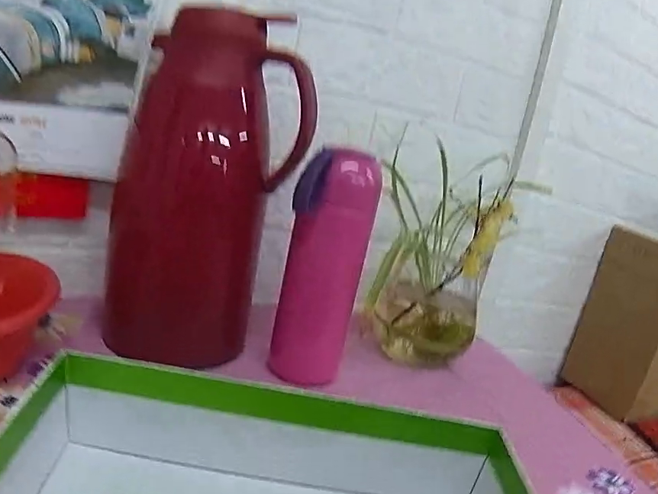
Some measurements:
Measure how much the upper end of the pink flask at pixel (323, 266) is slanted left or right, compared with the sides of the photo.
11 degrees right

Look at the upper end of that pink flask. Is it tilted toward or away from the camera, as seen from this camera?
toward the camera

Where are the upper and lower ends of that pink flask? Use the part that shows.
(347, 149) and (300, 385)

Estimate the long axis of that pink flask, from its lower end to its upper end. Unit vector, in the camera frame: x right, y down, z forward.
(0.19, -0.95, -0.25)

